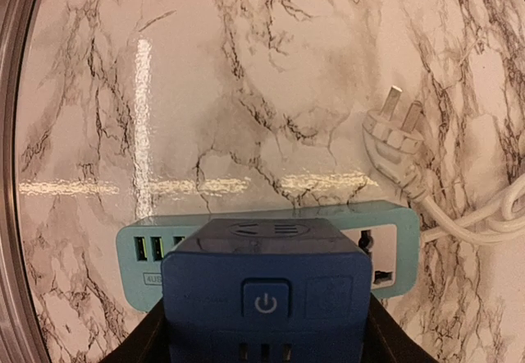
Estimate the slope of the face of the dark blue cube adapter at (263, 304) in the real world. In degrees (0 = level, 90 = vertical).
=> 1°
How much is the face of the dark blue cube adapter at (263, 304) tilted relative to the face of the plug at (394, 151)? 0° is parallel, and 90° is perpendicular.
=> 0°
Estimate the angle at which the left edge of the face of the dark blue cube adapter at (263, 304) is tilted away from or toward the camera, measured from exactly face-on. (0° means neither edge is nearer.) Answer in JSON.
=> {"direction": "away", "degrees": 2}
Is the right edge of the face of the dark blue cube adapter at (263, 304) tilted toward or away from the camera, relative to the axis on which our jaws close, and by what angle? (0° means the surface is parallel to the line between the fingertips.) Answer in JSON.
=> {"direction": "toward", "degrees": 3}
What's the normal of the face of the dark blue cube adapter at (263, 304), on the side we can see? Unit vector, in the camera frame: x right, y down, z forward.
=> x=-0.03, y=0.05, z=-1.00
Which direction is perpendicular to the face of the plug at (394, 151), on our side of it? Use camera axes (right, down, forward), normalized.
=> x=-0.03, y=0.05, z=-1.00
